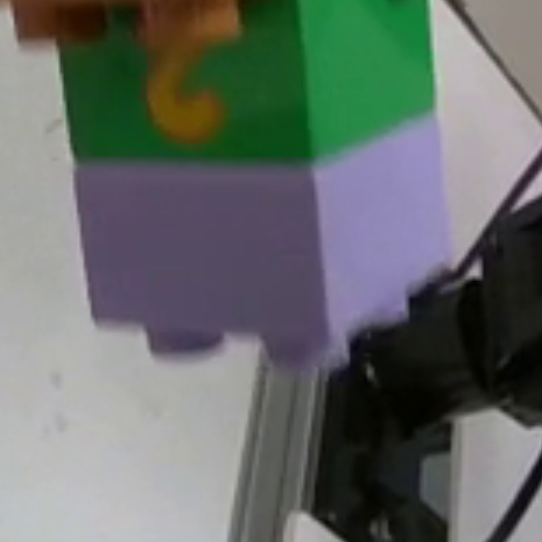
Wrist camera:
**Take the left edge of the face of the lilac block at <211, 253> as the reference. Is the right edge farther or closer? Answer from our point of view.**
closer

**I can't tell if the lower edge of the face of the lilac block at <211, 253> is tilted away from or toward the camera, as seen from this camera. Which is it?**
away from the camera

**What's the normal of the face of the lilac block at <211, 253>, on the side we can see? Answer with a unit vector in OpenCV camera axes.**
(-0.46, 0.33, -0.83)

